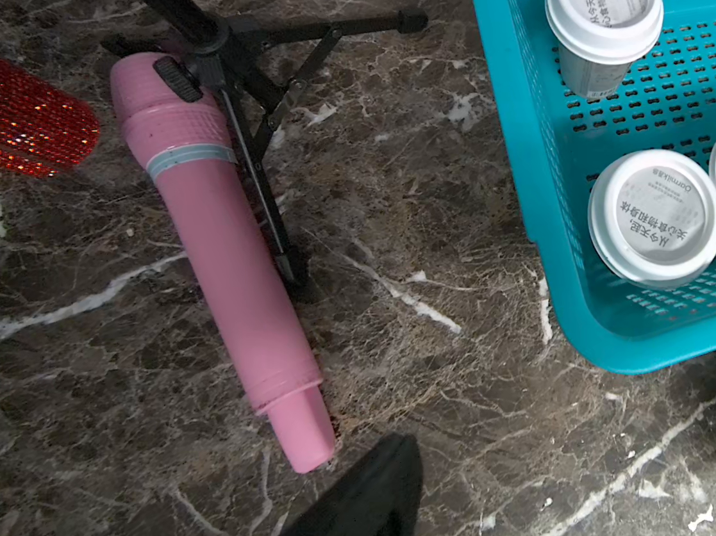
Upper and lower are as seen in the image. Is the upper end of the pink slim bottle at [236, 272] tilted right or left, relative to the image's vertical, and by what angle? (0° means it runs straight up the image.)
left by 24 degrees
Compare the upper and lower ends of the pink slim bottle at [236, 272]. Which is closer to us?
the lower end
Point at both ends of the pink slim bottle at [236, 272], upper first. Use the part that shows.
[138, 53] and [322, 463]
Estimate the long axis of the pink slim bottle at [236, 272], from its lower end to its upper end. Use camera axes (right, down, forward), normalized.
[-0.41, -0.89, 0.20]
